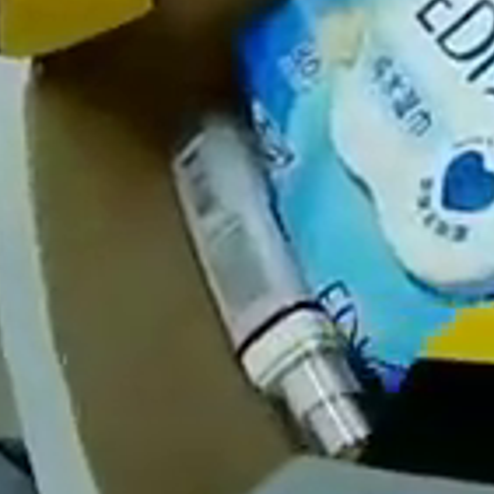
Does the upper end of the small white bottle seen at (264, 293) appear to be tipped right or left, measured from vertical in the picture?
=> left
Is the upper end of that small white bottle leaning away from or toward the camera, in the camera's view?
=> away
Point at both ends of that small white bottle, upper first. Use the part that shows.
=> (193, 122) and (352, 456)
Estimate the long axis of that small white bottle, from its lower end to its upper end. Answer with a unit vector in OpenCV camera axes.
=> [-0.32, -0.76, 0.57]
